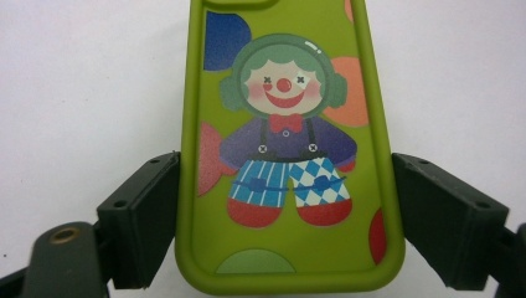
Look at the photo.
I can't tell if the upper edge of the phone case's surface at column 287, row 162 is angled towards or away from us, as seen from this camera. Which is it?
Away.

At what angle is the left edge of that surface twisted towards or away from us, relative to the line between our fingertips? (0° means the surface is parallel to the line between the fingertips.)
0°.

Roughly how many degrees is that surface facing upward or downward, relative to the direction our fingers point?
34° up.

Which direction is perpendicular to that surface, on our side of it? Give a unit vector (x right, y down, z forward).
x=0.00, y=-0.29, z=-0.96

